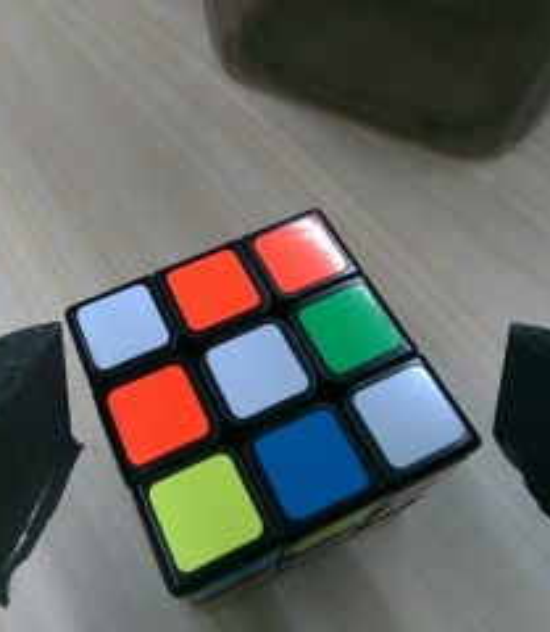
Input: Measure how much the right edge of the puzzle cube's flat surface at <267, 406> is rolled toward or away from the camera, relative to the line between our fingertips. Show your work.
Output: Normal (right, down, forward): x=0.03, y=-0.48, z=-0.88
Line between the fingertips: x=1.00, y=0.01, z=0.08
Result: toward the camera by 3°
